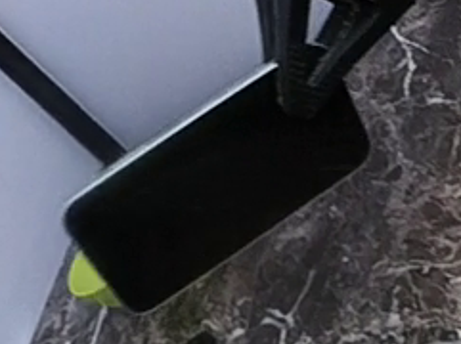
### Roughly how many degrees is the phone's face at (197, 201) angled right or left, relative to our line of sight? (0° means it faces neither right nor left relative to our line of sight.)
14 deg right.

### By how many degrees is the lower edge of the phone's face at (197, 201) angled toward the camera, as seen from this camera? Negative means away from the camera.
8

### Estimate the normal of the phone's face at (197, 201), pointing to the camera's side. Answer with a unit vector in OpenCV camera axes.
x=0.29, y=-0.17, z=-0.94

